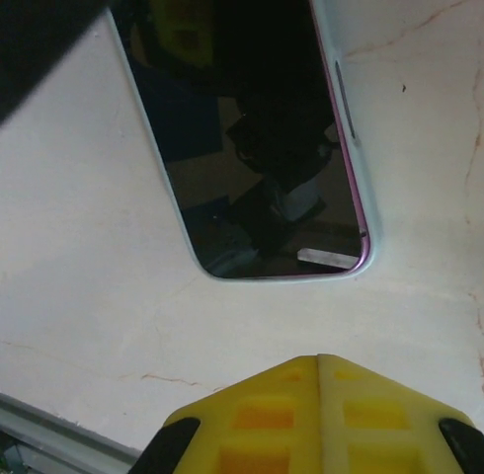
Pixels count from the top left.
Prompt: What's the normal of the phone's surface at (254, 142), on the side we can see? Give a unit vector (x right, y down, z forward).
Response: x=-0.54, y=0.33, z=-0.77

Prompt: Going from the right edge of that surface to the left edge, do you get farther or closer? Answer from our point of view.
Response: Farther

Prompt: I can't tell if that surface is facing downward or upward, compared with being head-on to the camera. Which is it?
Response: Downward

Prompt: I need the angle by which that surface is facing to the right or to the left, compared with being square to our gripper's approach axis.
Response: To the left by 23°

